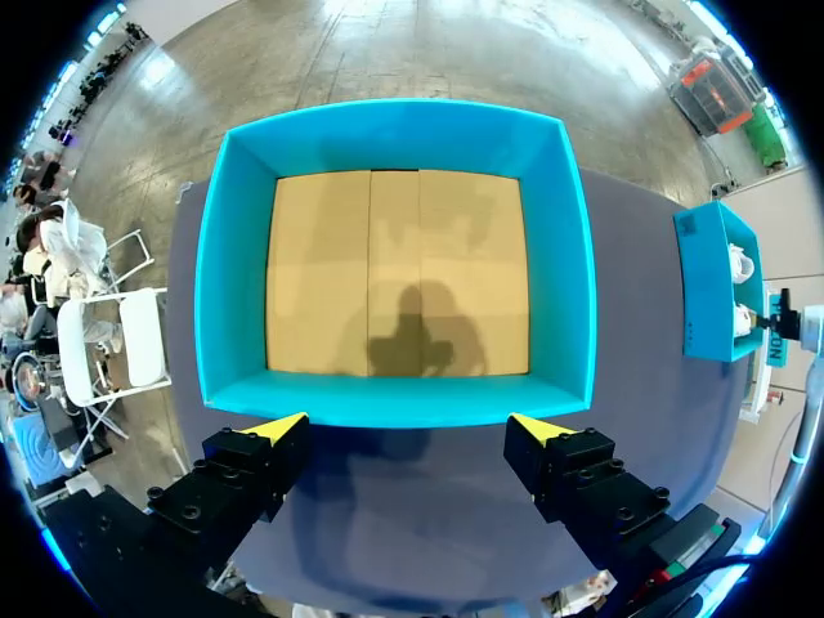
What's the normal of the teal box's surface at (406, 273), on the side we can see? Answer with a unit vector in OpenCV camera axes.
(0.02, -0.02, -1.00)
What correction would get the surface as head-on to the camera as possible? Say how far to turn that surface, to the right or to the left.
0 deg
